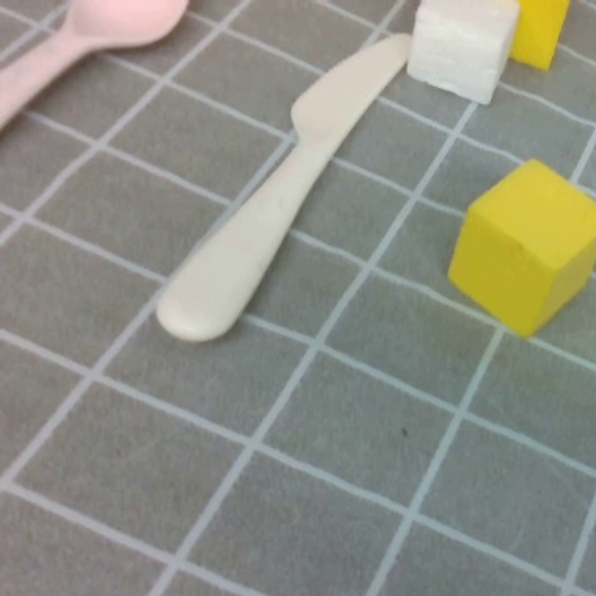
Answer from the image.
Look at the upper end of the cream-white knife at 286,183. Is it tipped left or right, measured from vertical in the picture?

right

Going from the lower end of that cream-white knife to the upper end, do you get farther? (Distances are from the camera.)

yes

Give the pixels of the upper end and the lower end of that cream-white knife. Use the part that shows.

390,20 and 183,342

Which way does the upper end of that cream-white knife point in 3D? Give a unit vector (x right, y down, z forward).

x=0.37, y=-0.66, z=0.65

